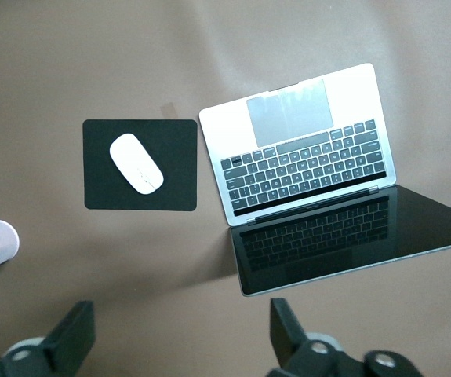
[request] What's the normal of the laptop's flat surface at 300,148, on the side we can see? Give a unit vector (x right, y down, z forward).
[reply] x=0.03, y=0.11, z=-0.99
